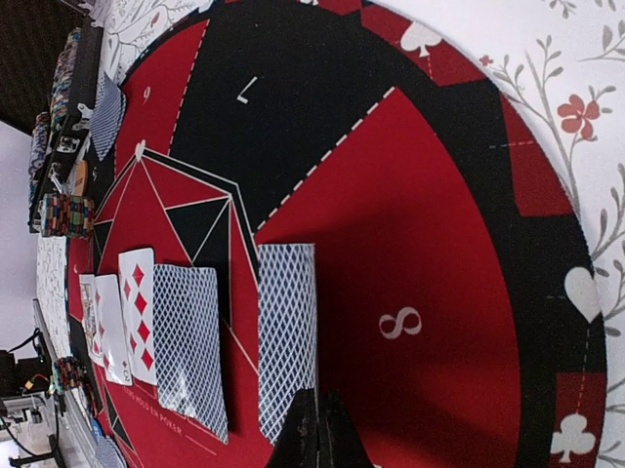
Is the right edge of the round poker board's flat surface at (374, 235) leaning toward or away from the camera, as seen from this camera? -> Toward the camera
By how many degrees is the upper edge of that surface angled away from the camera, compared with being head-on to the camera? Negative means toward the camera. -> 2
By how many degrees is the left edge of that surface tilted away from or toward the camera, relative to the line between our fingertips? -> Away from the camera by 35 degrees
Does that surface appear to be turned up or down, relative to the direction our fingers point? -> Up
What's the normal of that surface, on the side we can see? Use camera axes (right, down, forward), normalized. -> x=-0.58, y=-0.04, z=-0.81
